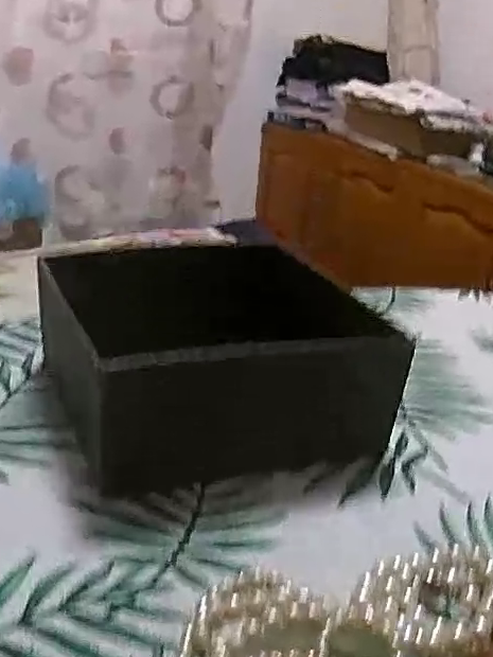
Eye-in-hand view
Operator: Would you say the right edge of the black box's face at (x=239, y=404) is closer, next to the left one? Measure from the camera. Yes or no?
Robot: no
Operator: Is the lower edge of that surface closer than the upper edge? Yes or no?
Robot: no
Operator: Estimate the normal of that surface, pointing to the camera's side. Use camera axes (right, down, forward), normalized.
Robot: x=0.41, y=0.43, z=-0.81
